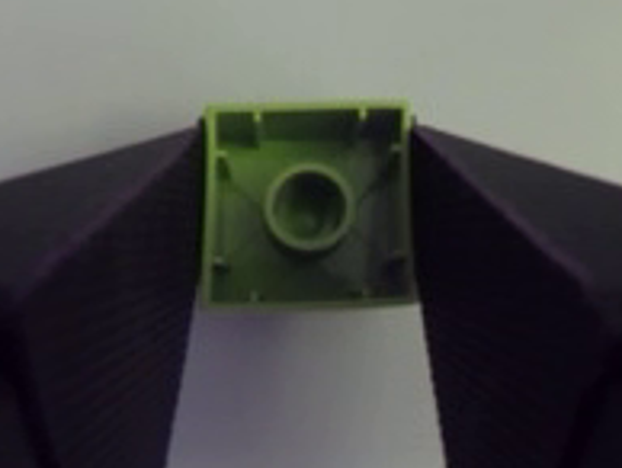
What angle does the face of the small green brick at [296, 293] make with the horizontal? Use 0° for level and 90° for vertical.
9 degrees
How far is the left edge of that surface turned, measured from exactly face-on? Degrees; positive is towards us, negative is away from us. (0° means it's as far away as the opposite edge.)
-1
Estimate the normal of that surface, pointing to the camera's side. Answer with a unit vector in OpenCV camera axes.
[0.01, 0.06, -1.00]
